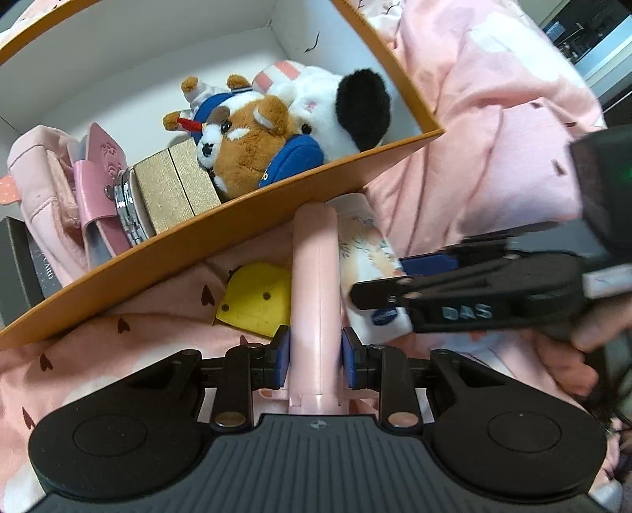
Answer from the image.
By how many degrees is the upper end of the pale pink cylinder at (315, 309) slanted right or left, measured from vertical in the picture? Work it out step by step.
Ends: upper (312, 203); lower (318, 414)
Result: 1° left

